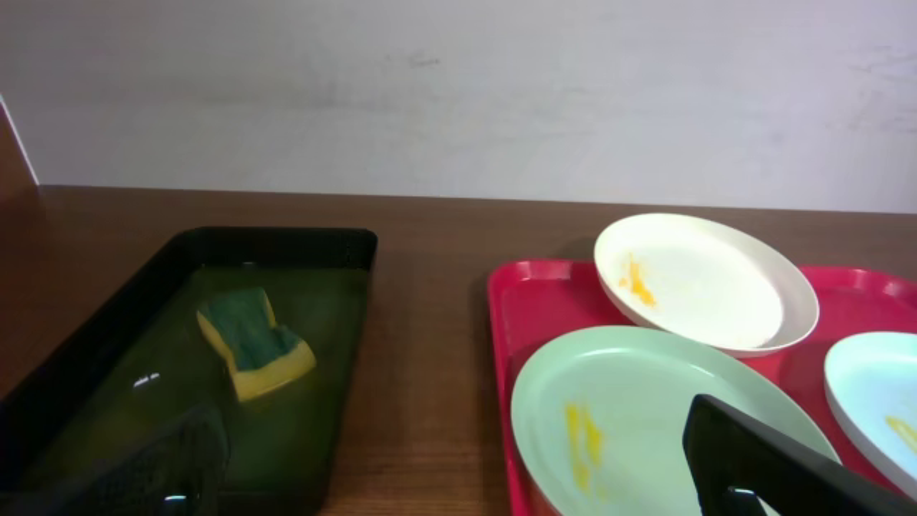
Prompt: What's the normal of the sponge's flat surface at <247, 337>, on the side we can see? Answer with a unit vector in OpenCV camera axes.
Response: (0.16, -0.81, -0.56)

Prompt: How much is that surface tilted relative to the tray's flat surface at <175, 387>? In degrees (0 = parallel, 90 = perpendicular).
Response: 8°.

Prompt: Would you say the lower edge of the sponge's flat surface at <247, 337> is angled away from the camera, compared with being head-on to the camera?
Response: Nope.

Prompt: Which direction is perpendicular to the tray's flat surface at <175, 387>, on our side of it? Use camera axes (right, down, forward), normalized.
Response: (0.04, -0.86, -0.51)

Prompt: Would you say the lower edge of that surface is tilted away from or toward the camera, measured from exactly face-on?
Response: Toward the camera.

